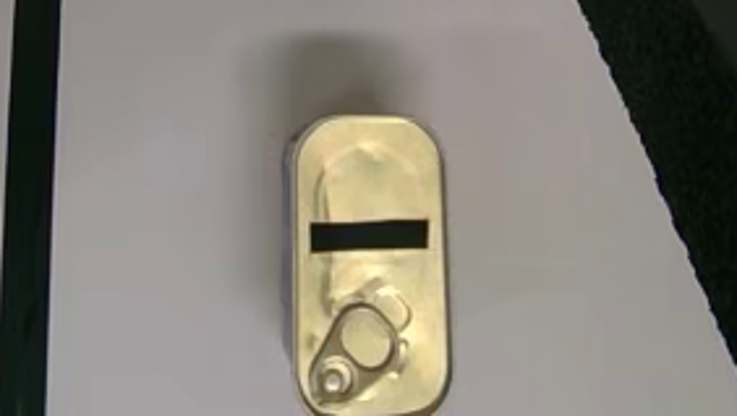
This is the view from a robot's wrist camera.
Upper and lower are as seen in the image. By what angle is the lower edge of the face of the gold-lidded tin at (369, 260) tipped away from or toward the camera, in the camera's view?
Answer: 8° away
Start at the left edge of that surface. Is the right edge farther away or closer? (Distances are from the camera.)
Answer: Farther away
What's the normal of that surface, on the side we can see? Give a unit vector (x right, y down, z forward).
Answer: (0.18, 0.09, -0.98)
